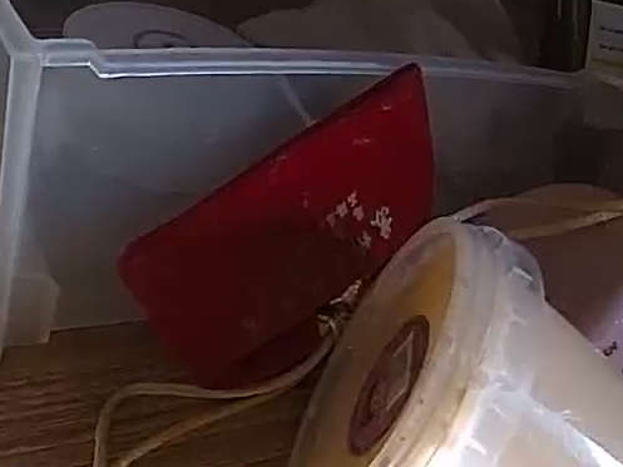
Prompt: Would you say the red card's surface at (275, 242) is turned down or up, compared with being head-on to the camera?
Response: down

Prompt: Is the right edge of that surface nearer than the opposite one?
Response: no

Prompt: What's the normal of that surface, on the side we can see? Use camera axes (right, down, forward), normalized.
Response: x=0.50, y=0.41, z=-0.76

